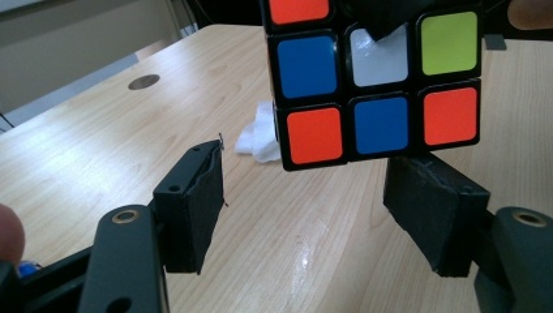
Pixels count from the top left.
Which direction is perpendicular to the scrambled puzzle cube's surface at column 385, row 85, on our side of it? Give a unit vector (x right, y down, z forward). (0.01, 0.29, -0.96)
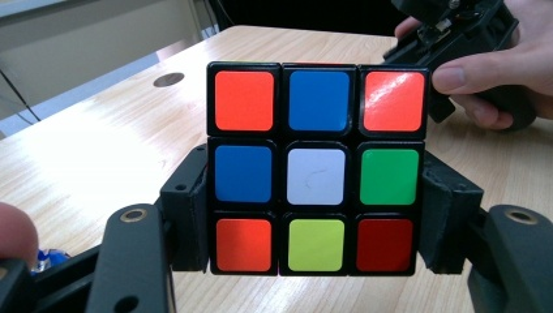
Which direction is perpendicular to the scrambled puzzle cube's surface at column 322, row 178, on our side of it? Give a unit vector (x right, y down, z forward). (-0.01, 0.08, -1.00)
